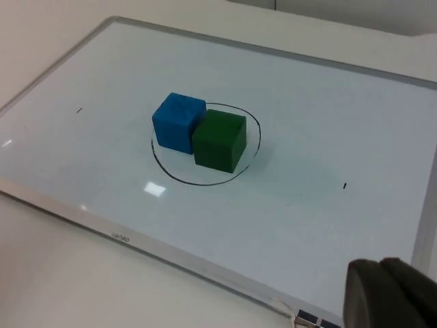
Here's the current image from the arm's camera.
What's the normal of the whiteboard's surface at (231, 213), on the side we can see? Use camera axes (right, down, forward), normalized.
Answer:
[-0.07, -0.68, -0.73]
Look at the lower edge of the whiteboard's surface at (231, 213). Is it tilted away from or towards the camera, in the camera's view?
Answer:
towards
